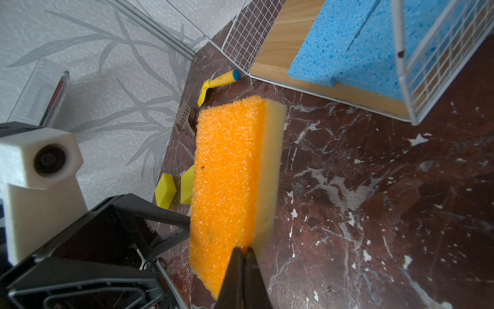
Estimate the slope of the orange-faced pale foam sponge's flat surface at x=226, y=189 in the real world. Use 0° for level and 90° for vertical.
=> 12°
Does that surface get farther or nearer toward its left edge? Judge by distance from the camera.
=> farther
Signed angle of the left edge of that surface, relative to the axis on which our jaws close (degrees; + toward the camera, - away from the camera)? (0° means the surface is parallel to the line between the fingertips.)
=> -50
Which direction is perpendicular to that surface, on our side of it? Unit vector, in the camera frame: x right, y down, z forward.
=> x=-0.74, y=-0.08, z=-0.67
